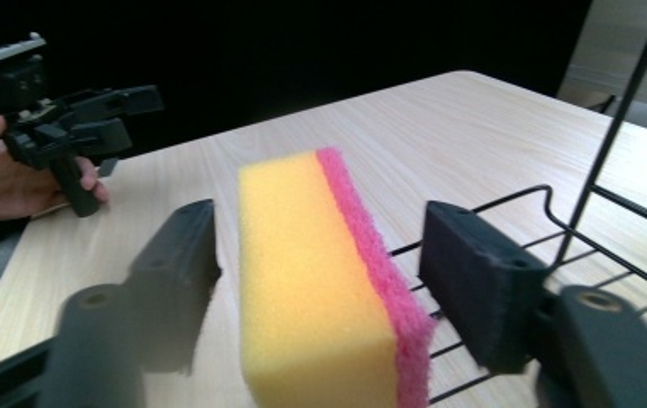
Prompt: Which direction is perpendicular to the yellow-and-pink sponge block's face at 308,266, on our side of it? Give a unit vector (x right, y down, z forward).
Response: (-0.13, -0.81, -0.58)

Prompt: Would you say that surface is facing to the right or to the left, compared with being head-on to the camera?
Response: to the left

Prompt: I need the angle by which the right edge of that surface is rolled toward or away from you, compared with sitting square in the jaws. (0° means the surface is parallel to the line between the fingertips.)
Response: toward me by 11 deg

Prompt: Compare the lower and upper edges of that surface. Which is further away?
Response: the upper edge

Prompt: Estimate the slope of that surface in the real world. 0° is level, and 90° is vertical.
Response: 2 deg

